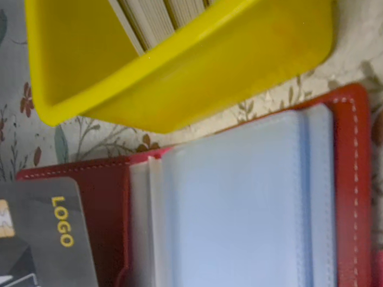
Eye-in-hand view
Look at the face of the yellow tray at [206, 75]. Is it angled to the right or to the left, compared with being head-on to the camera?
to the right
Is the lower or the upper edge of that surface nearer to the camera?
the upper edge
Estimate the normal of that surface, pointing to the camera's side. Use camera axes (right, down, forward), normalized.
(0.21, 0.95, -0.24)
